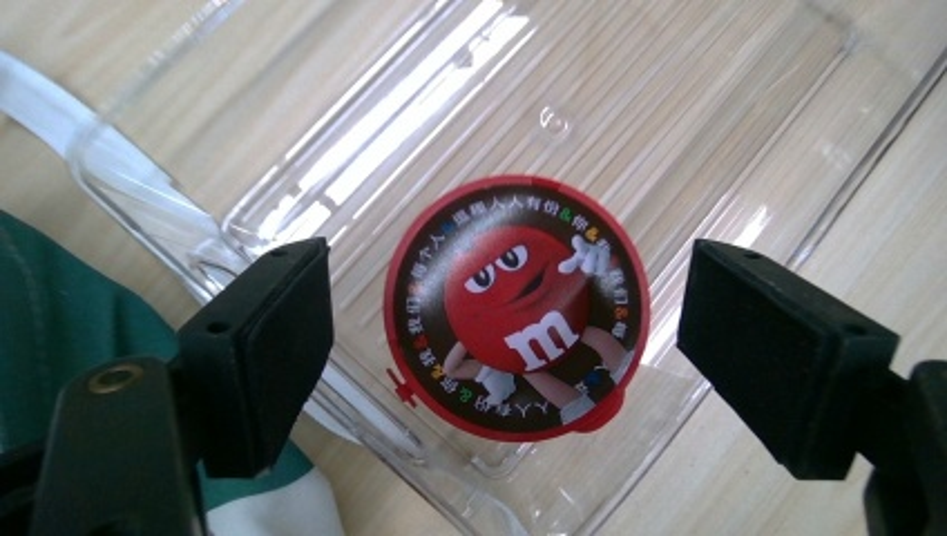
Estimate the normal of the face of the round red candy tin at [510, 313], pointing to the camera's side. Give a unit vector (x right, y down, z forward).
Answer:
x=0.02, y=-0.12, z=-0.99
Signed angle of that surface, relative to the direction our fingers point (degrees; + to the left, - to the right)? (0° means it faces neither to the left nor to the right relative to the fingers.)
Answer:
-1
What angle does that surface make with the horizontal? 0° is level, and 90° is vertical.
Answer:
1°.
